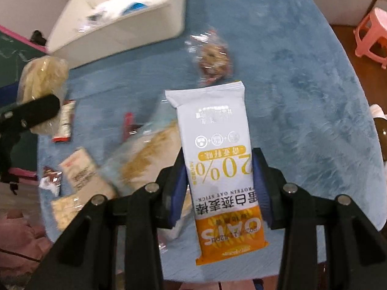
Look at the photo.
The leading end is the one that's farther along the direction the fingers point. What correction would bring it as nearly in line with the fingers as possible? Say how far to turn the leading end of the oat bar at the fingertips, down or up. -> Turn it 61 deg down.
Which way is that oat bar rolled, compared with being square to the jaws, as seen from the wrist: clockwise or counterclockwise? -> Counterclockwise.
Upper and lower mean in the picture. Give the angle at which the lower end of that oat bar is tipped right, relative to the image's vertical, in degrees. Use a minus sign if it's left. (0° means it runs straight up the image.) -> 7
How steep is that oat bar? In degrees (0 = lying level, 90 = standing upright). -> 6 deg.
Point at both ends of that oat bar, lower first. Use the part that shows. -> 232,262 and 210,84
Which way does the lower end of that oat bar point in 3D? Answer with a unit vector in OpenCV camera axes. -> (0.10, 0.99, -0.05)
